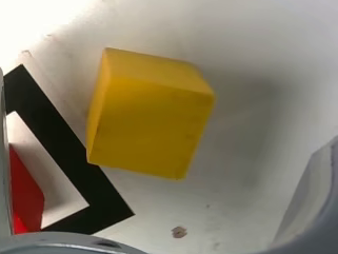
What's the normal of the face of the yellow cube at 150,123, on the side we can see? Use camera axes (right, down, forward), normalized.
x=0.19, y=0.41, z=-0.89

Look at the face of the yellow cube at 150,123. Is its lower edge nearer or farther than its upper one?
farther

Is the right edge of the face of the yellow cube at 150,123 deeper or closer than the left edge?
deeper

